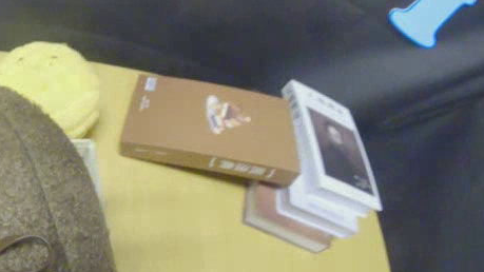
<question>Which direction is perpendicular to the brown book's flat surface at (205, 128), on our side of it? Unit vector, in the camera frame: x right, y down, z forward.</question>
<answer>(0.29, -0.67, -0.68)</answer>
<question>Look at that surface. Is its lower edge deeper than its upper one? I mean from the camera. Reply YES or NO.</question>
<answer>NO</answer>
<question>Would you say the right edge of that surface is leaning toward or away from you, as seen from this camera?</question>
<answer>away from me</answer>
